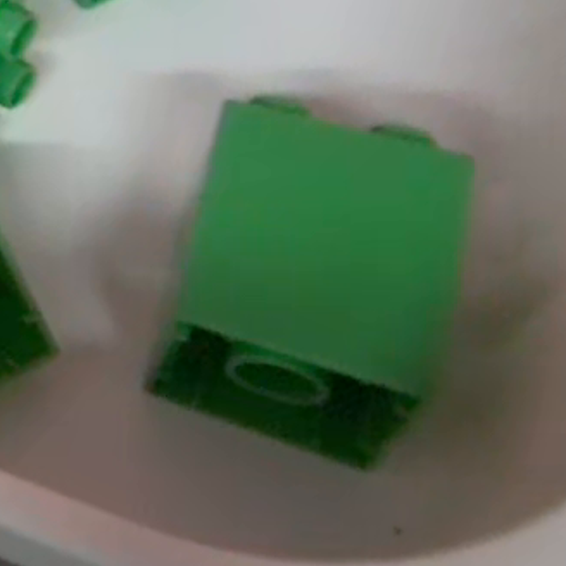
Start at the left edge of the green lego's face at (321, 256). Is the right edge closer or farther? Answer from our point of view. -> farther
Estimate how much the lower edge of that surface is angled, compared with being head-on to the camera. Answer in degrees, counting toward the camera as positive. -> 27
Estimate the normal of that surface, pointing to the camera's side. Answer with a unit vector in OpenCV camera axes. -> [0.19, -0.42, -0.89]
